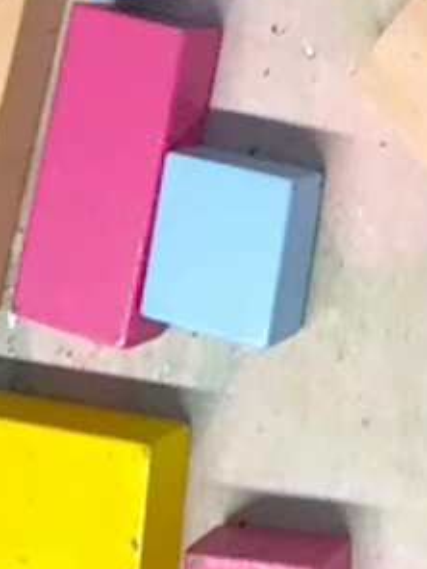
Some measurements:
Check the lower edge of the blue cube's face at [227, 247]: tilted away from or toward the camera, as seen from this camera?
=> away from the camera
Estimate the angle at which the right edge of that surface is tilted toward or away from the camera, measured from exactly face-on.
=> toward the camera by 28°
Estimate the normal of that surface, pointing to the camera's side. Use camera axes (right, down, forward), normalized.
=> x=-0.47, y=0.15, z=-0.87
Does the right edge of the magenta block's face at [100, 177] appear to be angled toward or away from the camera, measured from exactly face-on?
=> toward the camera
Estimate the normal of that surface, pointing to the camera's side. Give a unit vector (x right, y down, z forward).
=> x=-0.48, y=0.16, z=-0.86
